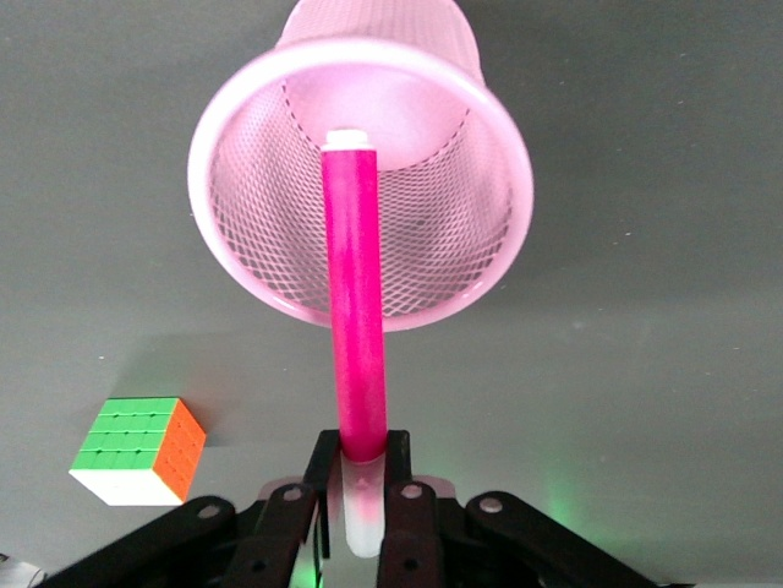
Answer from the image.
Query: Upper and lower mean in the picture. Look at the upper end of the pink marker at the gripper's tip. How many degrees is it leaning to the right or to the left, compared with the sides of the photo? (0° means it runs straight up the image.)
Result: left by 3 deg
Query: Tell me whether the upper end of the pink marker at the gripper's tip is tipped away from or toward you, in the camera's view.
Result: toward
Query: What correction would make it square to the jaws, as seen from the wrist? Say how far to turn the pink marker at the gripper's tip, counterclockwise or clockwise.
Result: 0 deg
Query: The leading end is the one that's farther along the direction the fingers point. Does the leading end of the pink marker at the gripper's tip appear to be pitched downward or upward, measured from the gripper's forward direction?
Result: down
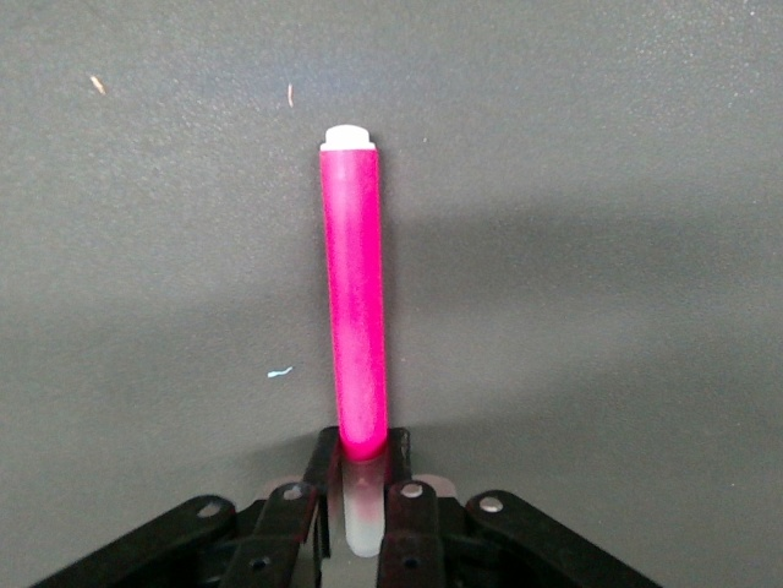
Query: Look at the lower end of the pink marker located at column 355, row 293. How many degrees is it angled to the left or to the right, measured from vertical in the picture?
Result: right by 3 deg
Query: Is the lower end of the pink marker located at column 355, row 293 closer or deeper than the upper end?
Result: deeper
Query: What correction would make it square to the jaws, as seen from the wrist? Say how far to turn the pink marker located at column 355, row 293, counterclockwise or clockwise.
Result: turn it CW by 1 deg
